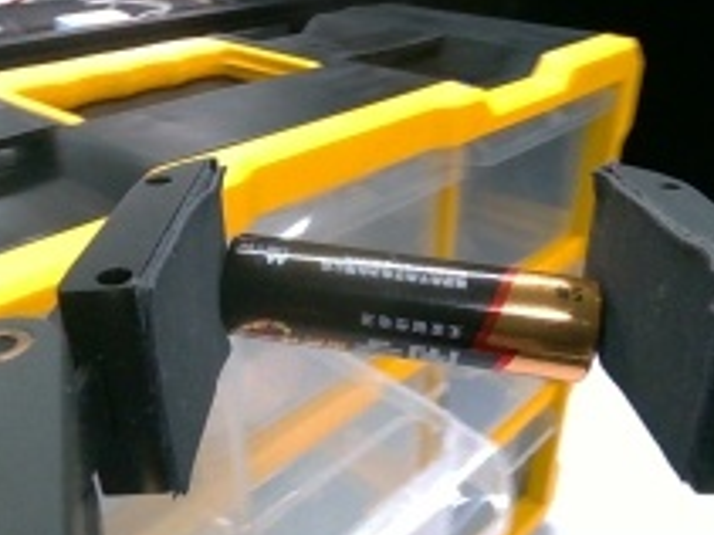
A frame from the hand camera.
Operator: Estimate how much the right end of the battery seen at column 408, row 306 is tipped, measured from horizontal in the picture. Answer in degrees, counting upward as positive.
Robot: -8
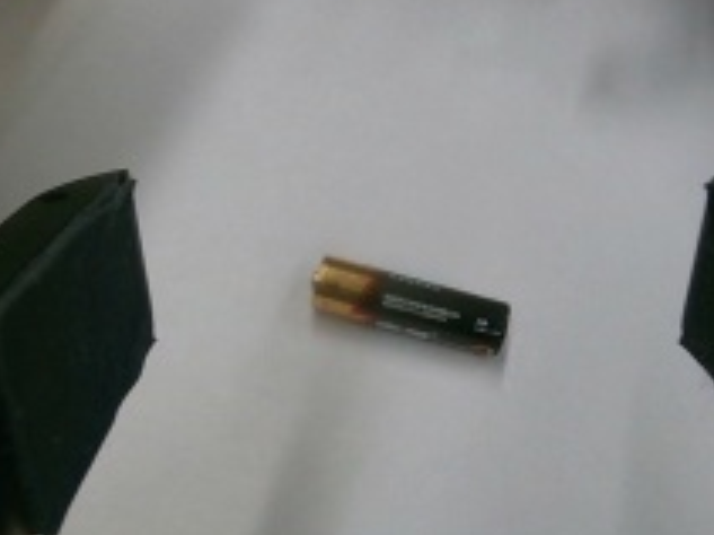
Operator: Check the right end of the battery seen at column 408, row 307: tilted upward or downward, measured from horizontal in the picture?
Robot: Downward.
